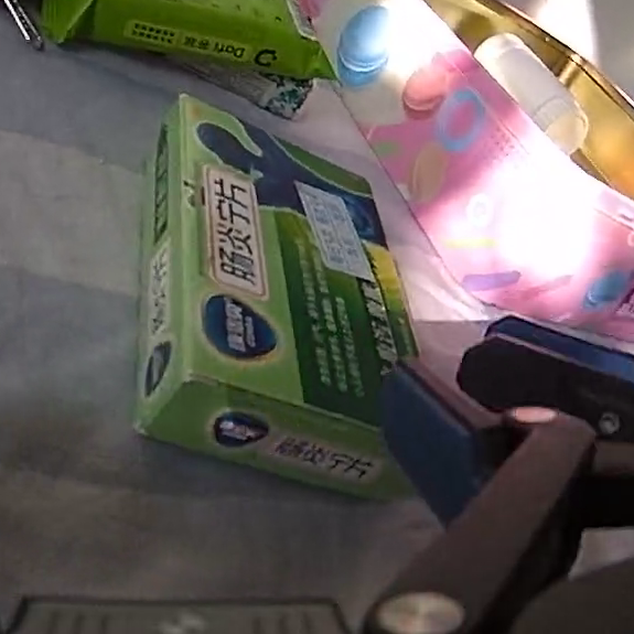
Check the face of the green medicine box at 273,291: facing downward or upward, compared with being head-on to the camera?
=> Up.
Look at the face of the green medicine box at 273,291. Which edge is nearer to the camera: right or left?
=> Left.
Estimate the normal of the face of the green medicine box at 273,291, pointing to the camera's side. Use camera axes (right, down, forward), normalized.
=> (0.48, -0.62, -0.62)
